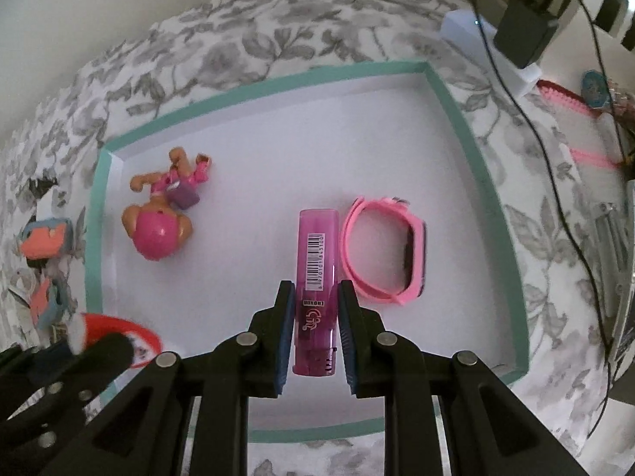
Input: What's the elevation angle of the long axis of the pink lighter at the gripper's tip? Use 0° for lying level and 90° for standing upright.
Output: 6°
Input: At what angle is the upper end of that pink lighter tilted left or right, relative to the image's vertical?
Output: 2° right
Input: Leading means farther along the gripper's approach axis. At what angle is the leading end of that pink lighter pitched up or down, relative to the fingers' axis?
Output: 64° up
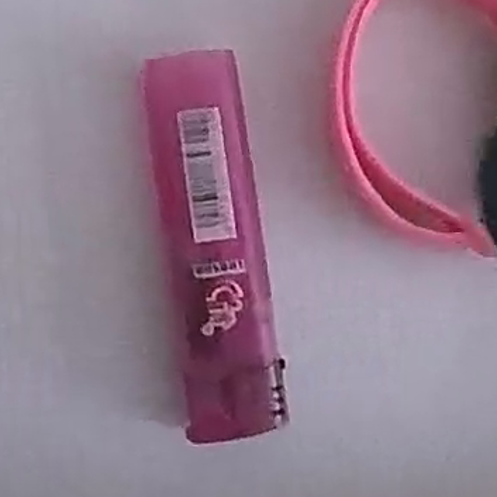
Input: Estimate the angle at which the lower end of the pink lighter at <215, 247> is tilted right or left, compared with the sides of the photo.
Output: 8° right
